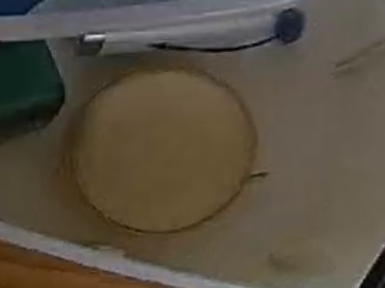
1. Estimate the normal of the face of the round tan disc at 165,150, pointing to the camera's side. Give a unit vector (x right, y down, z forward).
x=0.23, y=-0.09, z=-0.97
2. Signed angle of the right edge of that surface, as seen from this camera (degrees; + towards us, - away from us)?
-12
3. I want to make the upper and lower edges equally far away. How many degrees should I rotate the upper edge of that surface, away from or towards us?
Turn it 5 deg towards us
